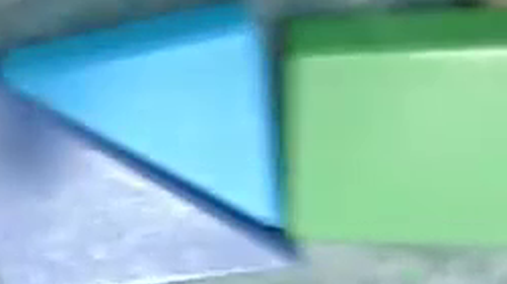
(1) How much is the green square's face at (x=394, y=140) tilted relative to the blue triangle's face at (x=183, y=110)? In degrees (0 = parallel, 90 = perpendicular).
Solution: 11 deg
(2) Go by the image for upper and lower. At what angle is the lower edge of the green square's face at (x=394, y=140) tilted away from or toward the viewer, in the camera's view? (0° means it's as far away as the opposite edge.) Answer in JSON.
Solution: {"direction": "away", "degrees": 39}
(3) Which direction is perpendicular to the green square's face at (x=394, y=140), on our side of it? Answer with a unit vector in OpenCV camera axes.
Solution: [0.04, 0.62, -0.78]
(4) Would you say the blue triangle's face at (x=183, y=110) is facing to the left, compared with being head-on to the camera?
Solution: no
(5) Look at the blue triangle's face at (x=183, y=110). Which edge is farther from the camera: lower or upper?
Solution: the lower edge
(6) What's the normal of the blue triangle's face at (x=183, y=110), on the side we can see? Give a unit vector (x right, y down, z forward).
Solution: [0.19, 0.50, -0.85]
